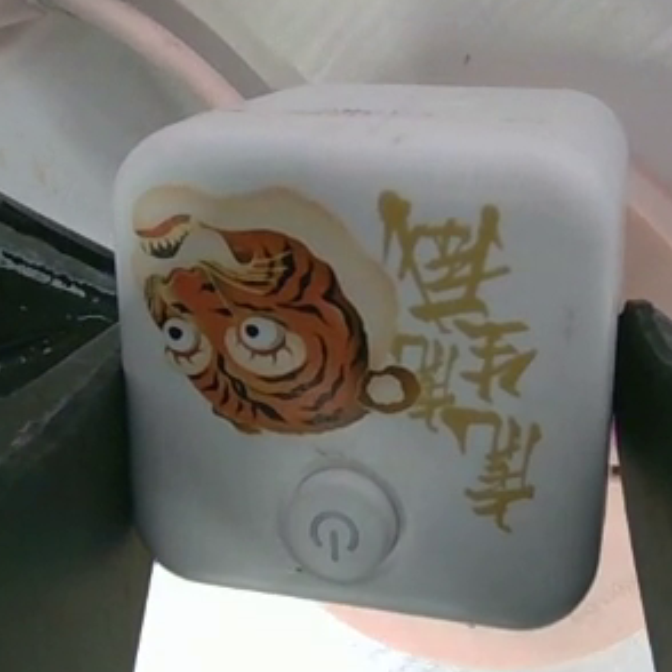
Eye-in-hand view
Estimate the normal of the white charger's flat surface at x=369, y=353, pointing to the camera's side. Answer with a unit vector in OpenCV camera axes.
[-0.20, 0.33, -0.92]
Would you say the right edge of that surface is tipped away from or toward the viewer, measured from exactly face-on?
Toward the viewer.
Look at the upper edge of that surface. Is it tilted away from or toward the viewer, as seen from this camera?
Toward the viewer.
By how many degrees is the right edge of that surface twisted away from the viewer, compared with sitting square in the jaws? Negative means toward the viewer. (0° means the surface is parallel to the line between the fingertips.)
-7
